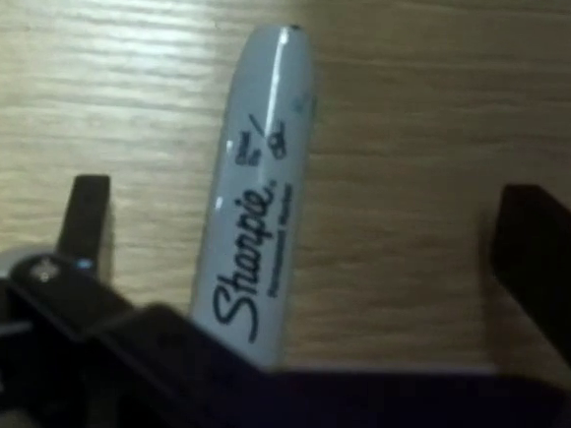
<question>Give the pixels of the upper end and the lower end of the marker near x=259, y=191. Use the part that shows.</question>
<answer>x=288, y=25 and x=229, y=360</answer>
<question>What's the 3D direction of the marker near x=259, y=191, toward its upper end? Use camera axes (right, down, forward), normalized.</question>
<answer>(0.17, -0.98, 0.04)</answer>
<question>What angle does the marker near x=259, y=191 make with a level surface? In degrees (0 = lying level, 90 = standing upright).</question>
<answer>1 degree.</answer>
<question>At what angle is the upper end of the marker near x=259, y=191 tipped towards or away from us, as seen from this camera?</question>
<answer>4 degrees away.</answer>
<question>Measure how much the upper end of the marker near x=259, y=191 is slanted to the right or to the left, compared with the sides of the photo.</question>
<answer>10 degrees right.</answer>
